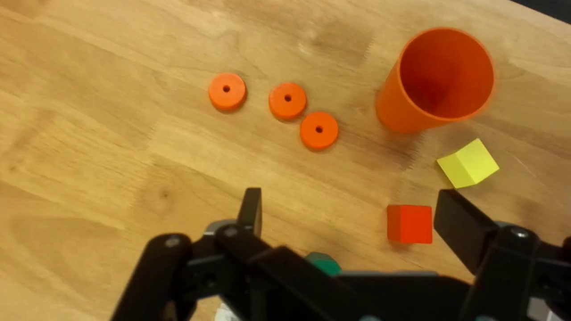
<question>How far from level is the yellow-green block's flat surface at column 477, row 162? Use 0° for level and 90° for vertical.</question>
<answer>1°</answer>
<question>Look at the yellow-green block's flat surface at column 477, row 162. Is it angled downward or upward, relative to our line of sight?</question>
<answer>up</answer>
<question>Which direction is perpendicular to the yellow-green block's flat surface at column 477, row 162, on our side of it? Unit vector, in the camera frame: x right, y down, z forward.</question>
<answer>[0.04, -0.16, -0.99]</answer>
